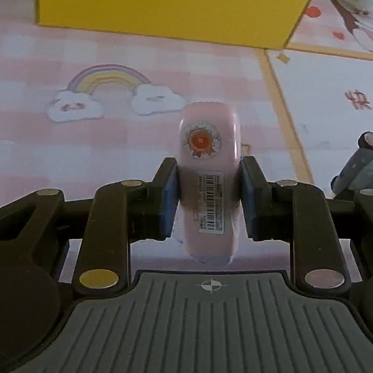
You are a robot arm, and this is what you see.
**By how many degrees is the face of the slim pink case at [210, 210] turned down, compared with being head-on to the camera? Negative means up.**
32

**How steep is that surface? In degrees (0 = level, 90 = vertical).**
61 degrees.

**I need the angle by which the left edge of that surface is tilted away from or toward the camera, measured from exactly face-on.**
Away from the camera by 4 degrees.

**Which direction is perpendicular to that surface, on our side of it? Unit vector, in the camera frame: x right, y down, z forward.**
x=-0.11, y=0.47, z=-0.87

